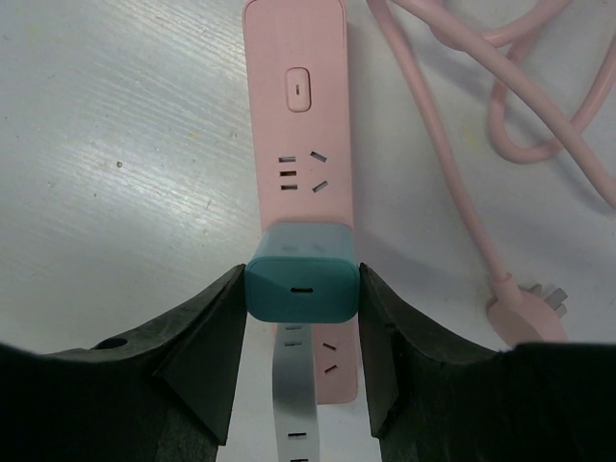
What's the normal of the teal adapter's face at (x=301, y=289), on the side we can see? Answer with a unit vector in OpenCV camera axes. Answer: [-0.08, 0.25, -0.97]
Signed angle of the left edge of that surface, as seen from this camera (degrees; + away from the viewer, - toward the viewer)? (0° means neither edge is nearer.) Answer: 6
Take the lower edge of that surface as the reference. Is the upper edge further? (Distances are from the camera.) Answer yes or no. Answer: no
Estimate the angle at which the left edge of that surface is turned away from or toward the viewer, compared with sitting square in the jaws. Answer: 3 deg away from the viewer
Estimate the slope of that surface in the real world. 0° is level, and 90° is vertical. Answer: 3 deg
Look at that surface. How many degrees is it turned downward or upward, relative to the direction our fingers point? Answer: 36 deg upward
